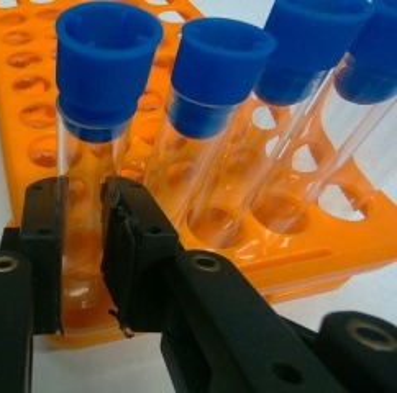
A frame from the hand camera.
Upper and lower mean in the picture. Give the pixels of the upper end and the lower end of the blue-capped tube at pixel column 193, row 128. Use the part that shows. column 235, row 21 and column 158, row 220
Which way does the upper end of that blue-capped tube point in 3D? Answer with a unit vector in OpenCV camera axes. x=0.27, y=-0.56, z=-0.78
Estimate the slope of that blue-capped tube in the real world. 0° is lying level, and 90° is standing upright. 86°.
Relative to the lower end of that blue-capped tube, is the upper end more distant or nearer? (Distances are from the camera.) Nearer.
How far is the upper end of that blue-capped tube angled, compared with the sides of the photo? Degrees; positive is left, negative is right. -21
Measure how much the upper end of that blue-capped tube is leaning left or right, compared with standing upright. Right by 1°.
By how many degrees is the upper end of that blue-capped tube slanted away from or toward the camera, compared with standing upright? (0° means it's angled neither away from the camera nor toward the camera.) Toward the camera by 4°.
